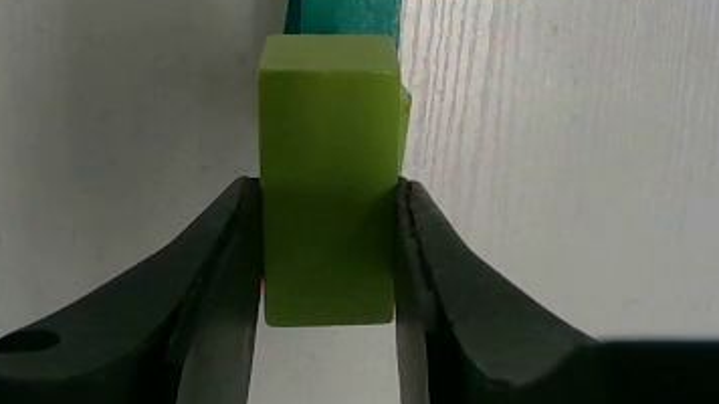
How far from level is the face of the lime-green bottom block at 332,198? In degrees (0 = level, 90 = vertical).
6 degrees.
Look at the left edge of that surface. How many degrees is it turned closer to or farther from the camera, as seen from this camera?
Closer by 3 degrees.
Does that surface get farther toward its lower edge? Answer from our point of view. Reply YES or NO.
YES
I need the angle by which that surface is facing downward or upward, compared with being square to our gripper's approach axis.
Up by 32 degrees.
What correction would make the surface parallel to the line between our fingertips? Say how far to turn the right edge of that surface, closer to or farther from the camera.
Turn it closer to the camera by 5 degrees.
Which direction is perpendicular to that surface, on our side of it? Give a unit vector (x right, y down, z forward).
x=0.07, y=0.42, z=-0.90
